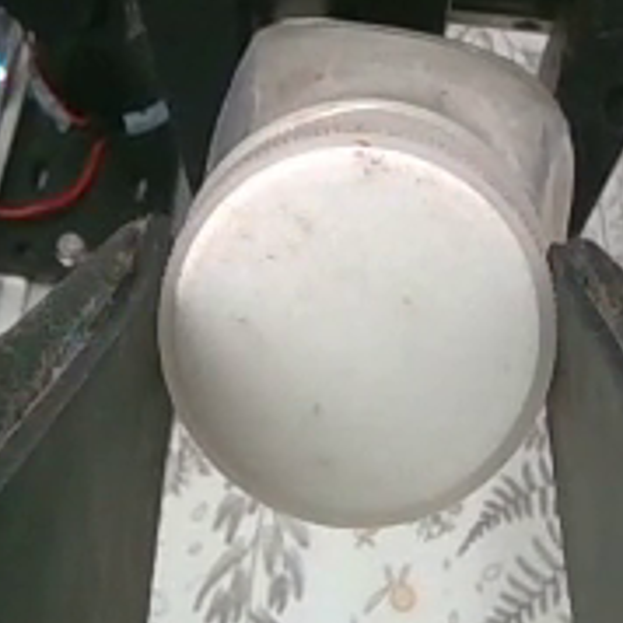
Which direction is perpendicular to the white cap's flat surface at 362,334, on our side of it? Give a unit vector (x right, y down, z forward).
[-0.10, 0.28, -0.96]
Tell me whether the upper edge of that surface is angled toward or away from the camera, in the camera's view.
toward
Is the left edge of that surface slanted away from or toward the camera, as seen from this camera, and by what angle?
4° away
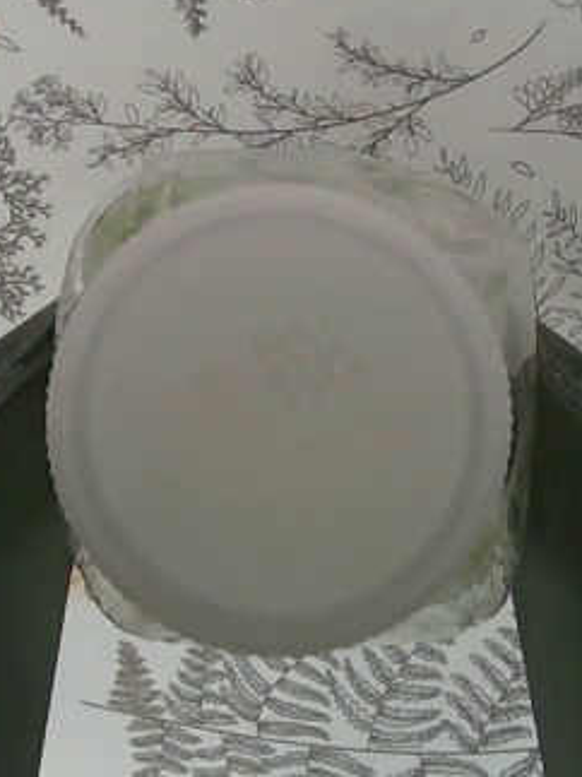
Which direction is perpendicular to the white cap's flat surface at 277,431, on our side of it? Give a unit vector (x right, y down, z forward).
[-0.04, 0.10, -0.99]
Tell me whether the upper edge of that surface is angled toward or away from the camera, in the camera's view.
toward
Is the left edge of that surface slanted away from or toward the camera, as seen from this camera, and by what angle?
3° away
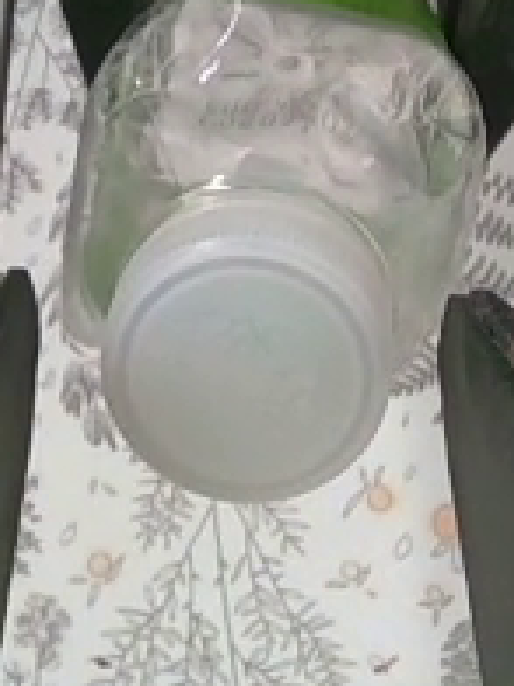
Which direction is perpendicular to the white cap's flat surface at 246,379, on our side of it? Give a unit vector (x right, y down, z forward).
[-0.02, 0.43, -0.90]
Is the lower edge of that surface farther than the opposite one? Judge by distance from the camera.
yes
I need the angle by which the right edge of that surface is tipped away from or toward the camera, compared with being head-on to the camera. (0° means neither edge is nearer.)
1° toward
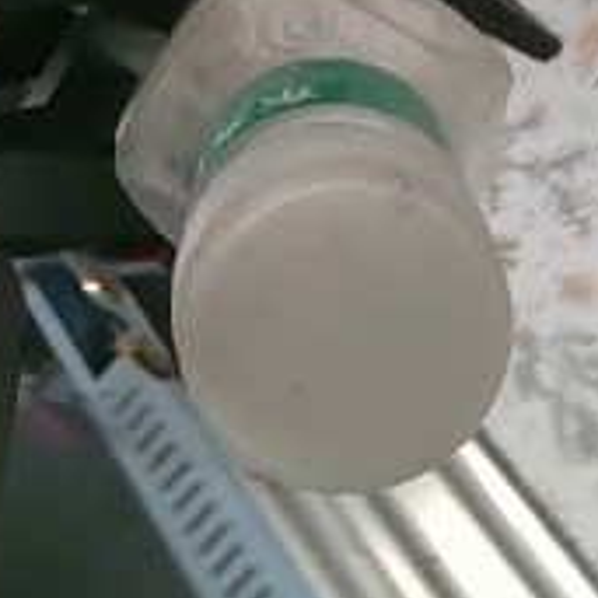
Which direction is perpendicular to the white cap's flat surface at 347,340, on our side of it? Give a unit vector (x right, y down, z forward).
[0.01, 0.29, -0.96]
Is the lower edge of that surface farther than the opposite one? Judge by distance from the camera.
yes
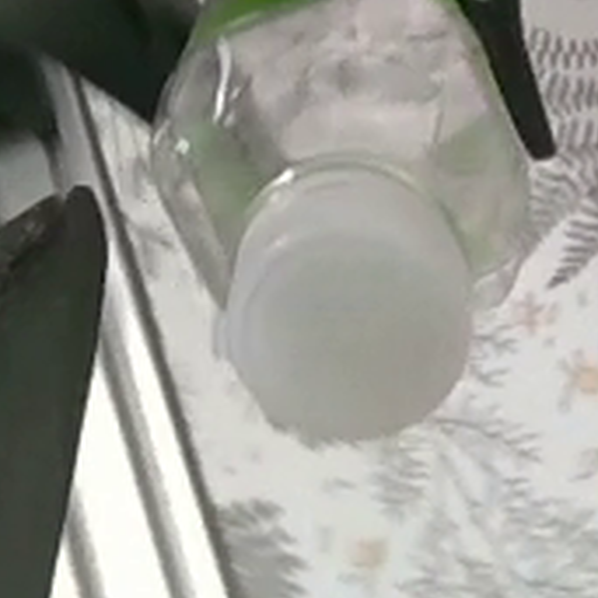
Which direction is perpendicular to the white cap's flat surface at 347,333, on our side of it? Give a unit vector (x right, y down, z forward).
[0.03, 0.46, -0.89]
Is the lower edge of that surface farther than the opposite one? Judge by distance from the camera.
yes
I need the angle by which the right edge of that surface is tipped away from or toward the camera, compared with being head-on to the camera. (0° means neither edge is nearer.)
4° away
